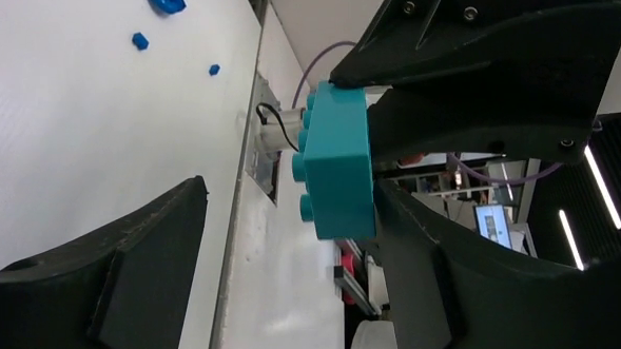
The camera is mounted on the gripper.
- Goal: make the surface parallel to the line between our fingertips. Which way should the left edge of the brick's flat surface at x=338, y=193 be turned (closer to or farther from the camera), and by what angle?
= turn it 6 degrees closer to the camera
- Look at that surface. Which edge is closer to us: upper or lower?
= the upper edge
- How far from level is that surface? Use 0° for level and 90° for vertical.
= 86 degrees
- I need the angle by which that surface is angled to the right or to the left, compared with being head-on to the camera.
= 2 degrees to the left
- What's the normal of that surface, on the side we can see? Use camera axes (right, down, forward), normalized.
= x=-0.09, y=0.53, z=-0.84
